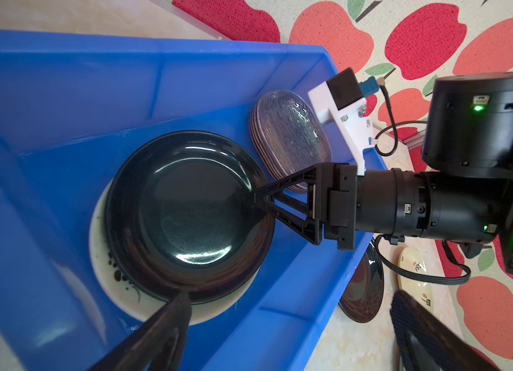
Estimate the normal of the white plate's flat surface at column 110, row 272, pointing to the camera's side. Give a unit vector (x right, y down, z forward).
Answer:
[0.52, -0.33, -0.79]
